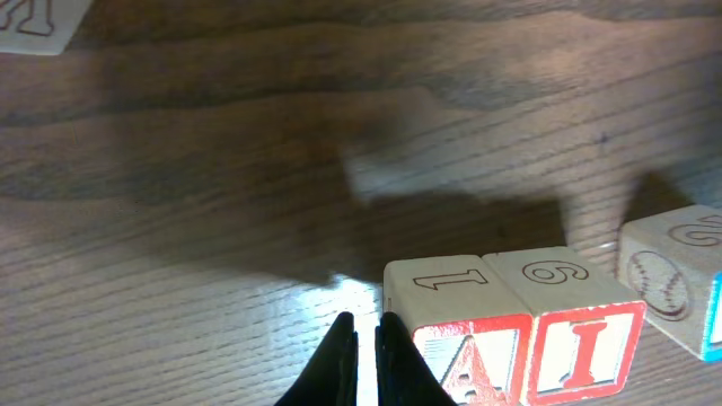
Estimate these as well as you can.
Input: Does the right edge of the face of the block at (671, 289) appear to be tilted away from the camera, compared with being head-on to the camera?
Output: nope
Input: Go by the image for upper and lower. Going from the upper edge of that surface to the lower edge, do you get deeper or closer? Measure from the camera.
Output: deeper
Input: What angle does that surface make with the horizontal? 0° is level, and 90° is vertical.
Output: 87 degrees
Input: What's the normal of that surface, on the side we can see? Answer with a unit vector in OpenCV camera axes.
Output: [-0.99, 0.13, -0.05]
